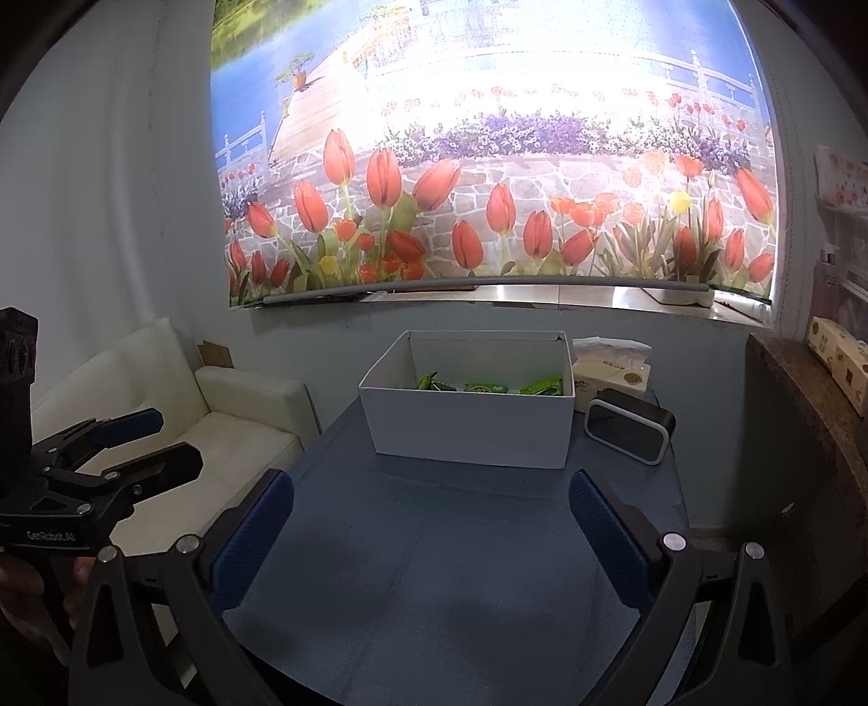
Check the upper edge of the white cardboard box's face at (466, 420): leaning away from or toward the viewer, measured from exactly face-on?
Toward
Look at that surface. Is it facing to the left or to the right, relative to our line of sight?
Left
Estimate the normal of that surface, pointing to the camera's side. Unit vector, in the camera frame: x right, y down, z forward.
x=-0.27, y=0.43, z=-0.86
